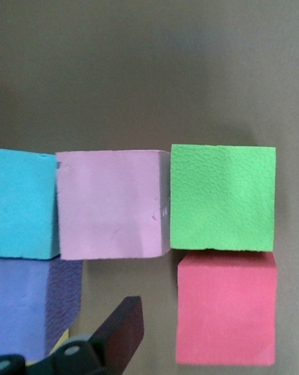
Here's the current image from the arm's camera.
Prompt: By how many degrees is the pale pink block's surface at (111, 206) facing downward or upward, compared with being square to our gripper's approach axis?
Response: up by 4 degrees

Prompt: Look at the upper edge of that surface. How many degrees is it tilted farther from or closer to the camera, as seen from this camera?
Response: closer by 6 degrees

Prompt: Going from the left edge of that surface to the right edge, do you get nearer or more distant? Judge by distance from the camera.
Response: nearer

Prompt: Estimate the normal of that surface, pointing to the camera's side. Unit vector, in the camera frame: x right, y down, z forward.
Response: x=-0.26, y=0.03, z=-0.96

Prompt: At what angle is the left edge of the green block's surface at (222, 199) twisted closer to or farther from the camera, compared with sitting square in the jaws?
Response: closer by 4 degrees

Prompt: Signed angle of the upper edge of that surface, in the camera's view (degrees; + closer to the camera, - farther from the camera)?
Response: 4

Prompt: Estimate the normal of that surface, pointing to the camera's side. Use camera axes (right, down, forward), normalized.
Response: x=-0.25, y=0.03, z=-0.97

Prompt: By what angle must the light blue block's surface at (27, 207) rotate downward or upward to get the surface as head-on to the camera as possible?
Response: turn it up by 6 degrees

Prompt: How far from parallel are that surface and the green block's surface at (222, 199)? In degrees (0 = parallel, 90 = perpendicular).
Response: 3 degrees

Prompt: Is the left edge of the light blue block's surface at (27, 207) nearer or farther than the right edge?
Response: farther

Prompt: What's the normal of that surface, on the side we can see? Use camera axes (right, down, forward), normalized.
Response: x=-0.19, y=0.04, z=-0.98

